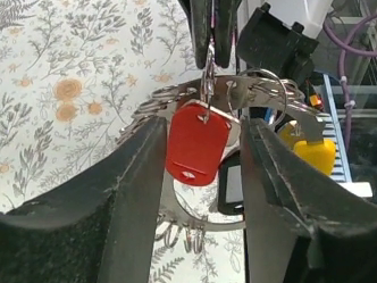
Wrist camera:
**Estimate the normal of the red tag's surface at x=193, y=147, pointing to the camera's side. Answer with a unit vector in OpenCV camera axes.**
x=-0.17, y=0.53, z=-0.83

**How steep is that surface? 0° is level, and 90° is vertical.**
65°

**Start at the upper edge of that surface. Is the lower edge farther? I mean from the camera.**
yes

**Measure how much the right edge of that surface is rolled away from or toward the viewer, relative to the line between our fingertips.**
toward by 8°

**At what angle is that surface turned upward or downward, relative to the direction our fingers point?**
up by 27°

